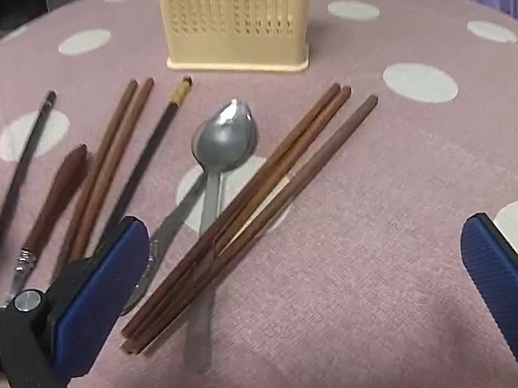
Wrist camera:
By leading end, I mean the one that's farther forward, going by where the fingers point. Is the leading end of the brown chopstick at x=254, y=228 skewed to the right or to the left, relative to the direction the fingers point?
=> right
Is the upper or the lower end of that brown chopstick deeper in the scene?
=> upper
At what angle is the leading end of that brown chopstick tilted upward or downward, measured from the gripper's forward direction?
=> 16 degrees up
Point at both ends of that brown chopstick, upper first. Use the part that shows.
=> x=377, y=96 and x=129, y=353
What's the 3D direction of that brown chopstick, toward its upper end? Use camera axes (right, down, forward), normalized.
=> x=0.59, y=-0.58, z=0.55
